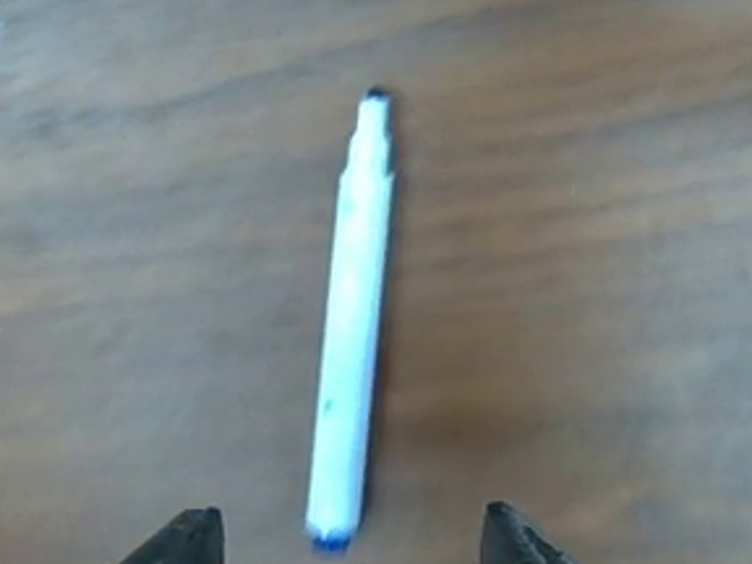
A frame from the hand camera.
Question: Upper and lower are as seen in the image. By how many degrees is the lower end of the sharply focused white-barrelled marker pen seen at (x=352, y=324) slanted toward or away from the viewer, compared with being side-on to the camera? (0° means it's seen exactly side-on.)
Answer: 10 deg away

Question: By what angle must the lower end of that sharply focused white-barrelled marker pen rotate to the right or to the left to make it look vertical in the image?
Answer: Turn it 5 deg right

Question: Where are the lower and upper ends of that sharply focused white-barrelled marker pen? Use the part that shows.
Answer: (x=330, y=553) and (x=374, y=89)

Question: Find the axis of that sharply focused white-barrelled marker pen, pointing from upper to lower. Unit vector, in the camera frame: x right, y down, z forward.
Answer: (-0.10, 0.99, 0.13)

